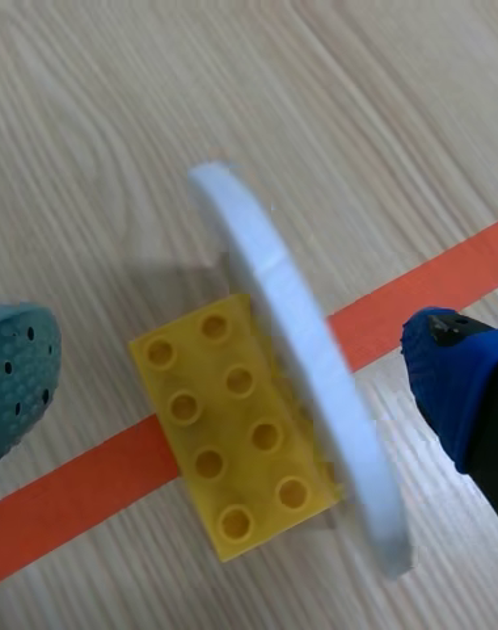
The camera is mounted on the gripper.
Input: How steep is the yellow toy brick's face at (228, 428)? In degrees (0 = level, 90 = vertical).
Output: 2 degrees
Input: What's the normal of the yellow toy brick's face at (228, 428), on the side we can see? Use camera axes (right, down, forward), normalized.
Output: x=0.01, y=-0.24, z=-0.97
